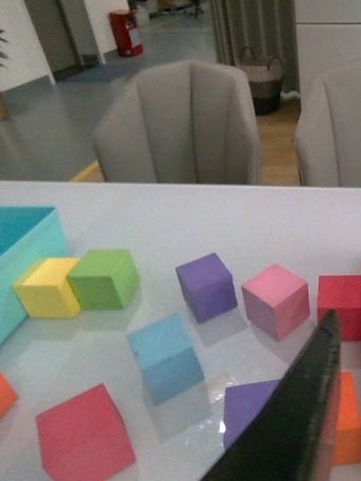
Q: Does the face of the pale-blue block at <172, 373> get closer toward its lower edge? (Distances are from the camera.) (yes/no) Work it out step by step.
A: Normal (right, down, forward): [0.33, 0.45, -0.83]
Result: no
